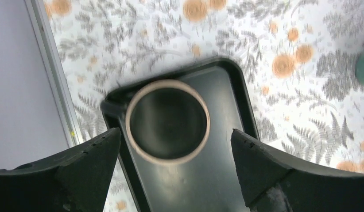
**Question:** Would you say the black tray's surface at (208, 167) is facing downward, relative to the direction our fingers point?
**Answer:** No

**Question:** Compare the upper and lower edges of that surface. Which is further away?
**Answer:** The lower edge

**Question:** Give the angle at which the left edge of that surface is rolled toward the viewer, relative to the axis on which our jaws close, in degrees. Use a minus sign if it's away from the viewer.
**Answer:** 1

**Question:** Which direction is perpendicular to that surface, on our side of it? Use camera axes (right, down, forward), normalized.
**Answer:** (0.04, 0.12, -0.99)

